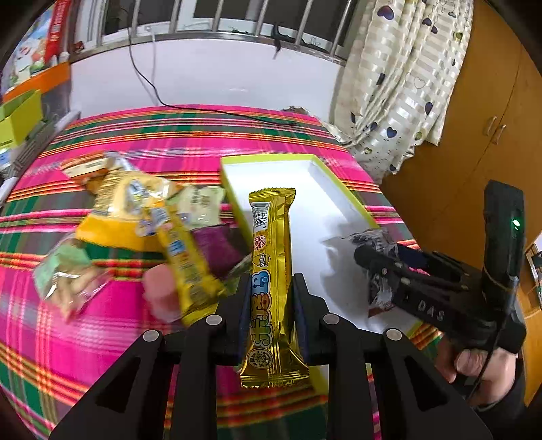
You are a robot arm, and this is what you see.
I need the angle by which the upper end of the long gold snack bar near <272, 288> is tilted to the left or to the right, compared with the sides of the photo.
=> 0°
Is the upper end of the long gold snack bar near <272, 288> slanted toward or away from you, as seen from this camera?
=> Away
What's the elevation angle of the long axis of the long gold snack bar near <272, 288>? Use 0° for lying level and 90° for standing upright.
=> 7°
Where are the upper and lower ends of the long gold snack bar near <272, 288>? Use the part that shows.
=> <272, 188> and <272, 387>
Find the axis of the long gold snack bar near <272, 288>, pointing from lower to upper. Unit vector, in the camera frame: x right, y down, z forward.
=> x=0.00, y=-0.82, z=0.58
